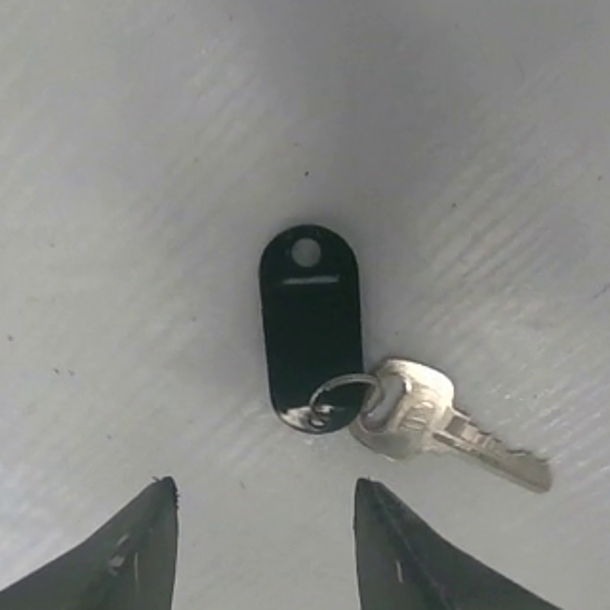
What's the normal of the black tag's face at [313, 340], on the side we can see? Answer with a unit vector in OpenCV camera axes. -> [-0.03, 0.27, -0.96]
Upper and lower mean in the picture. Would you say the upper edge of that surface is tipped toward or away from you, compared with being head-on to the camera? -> toward
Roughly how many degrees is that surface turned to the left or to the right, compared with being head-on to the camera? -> 1° left
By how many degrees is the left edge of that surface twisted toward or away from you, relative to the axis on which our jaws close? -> 4° away
